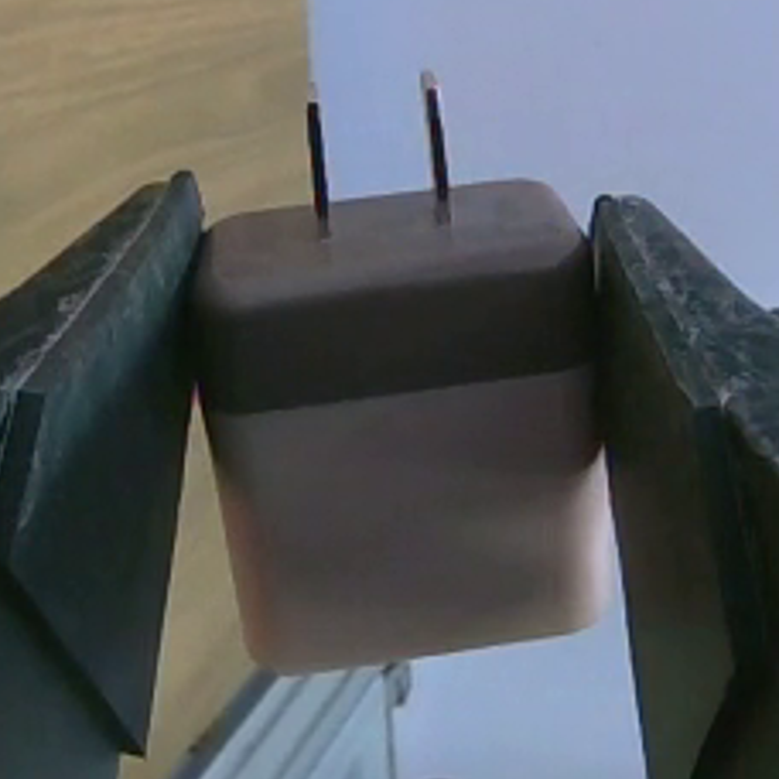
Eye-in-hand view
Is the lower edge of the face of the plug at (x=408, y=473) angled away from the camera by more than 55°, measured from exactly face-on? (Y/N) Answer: N
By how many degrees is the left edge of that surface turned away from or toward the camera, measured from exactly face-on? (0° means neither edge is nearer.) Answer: Toward the camera by 5°.
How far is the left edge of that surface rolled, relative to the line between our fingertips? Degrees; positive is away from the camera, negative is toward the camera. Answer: -6
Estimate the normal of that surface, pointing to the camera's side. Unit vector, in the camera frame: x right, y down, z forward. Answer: [0.07, 0.47, -0.88]
